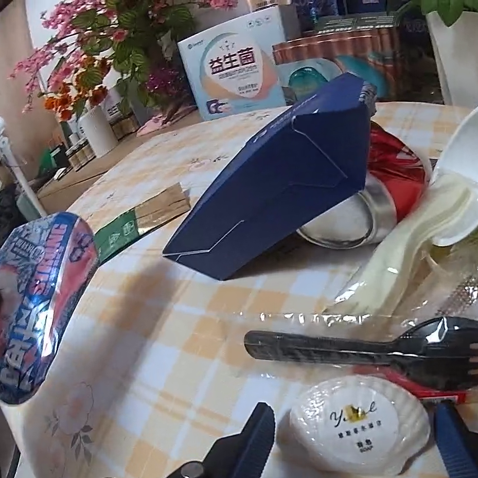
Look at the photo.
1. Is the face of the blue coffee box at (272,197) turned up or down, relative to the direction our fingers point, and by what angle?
down by 42°
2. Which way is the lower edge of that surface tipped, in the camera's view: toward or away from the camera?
away
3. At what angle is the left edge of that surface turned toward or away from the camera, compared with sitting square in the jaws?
away by 3°
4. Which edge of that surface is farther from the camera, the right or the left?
left
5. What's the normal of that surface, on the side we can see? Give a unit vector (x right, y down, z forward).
[-0.28, 0.66, -0.70]
